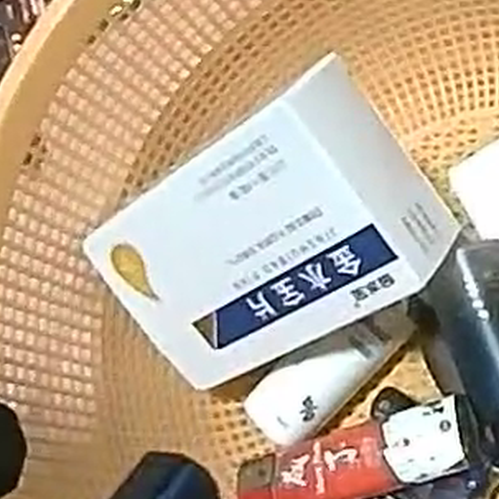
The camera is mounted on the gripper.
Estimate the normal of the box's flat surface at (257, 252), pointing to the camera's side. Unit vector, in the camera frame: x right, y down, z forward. x=-0.48, y=0.50, z=-0.72
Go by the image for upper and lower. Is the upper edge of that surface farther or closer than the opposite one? Closer
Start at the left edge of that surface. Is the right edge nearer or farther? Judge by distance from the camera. Nearer
